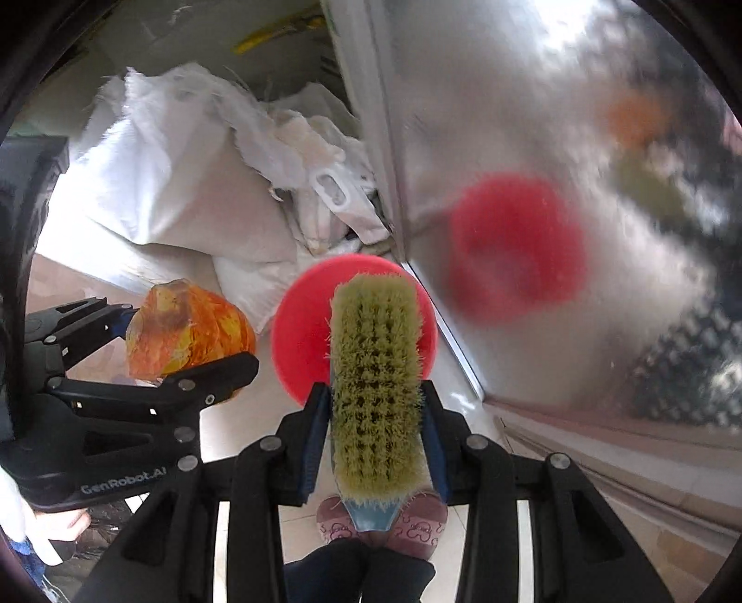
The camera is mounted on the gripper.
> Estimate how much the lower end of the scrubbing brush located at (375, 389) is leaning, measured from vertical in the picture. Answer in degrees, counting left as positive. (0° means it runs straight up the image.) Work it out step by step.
Ends: lower (378, 504); upper (372, 274)
Result: -2
